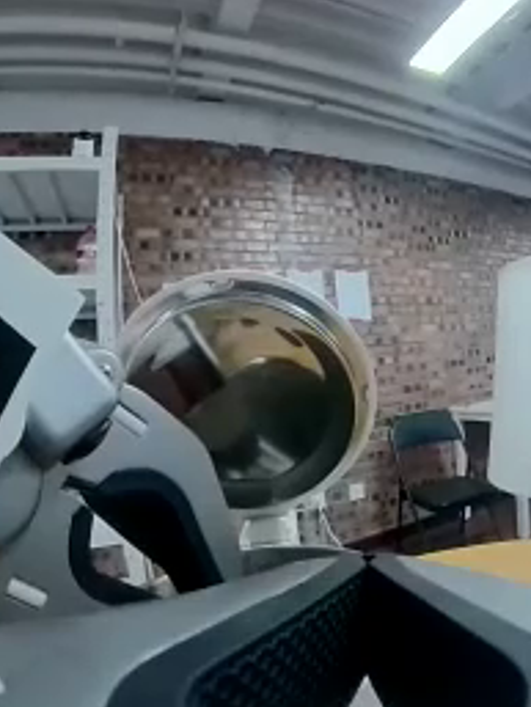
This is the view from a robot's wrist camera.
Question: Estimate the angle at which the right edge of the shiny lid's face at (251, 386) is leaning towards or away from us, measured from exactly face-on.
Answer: towards us by 5 deg

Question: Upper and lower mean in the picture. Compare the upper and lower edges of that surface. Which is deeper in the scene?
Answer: the lower edge

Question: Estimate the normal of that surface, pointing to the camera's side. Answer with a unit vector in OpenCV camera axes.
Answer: [-0.05, 0.25, -0.97]

